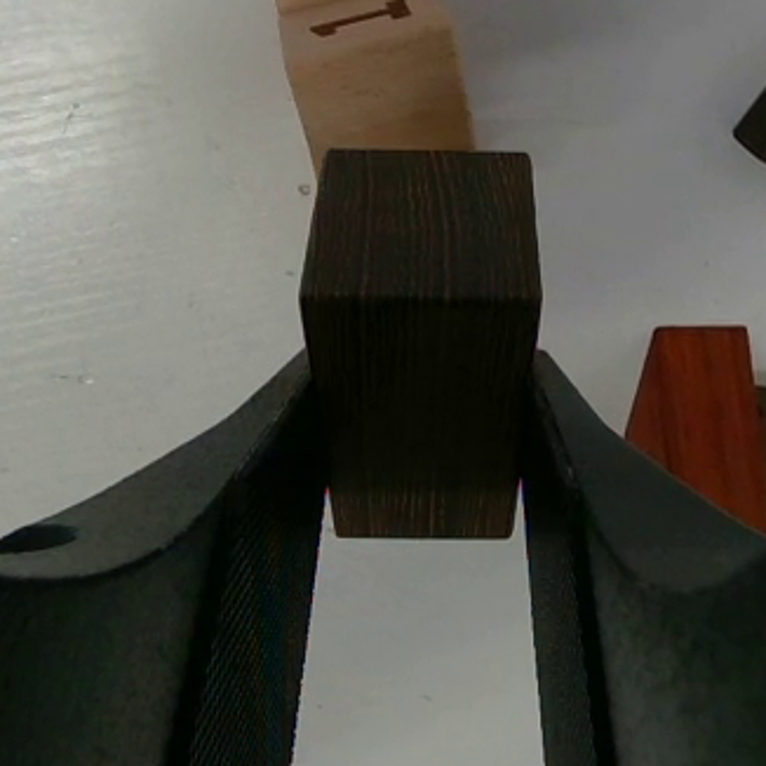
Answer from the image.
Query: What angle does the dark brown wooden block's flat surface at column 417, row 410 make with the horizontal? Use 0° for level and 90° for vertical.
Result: 19°
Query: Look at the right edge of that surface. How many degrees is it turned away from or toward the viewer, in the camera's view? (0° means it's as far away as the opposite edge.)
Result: toward by 4°
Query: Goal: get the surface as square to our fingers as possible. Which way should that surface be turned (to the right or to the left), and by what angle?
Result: 0°
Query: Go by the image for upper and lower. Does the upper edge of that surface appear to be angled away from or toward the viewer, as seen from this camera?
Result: toward
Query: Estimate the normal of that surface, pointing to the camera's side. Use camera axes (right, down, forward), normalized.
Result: x=-0.06, y=0.80, z=-0.59
